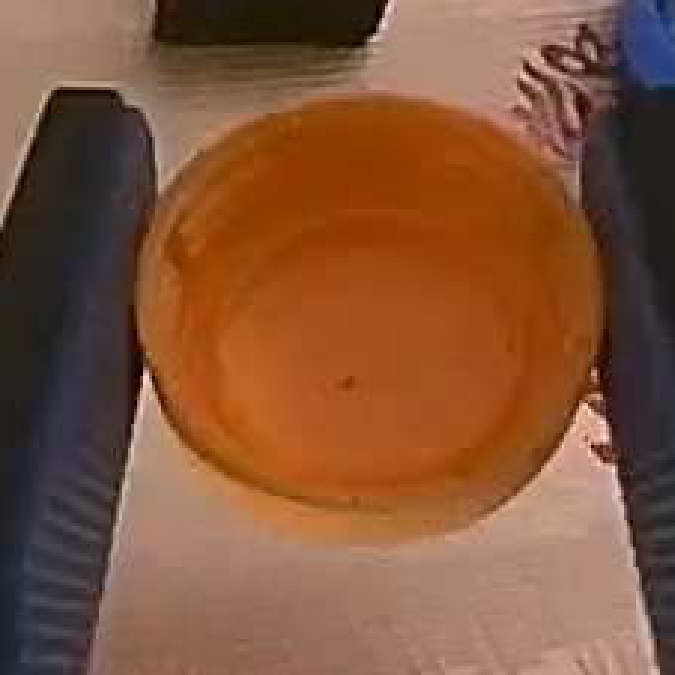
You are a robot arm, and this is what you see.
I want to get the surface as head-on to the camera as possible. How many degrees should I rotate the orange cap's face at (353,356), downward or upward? turn it 7° down
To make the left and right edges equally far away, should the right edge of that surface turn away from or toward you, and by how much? turn it 1° away from me
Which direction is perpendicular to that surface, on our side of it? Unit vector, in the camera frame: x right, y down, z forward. x=-0.03, y=-0.13, z=-0.99
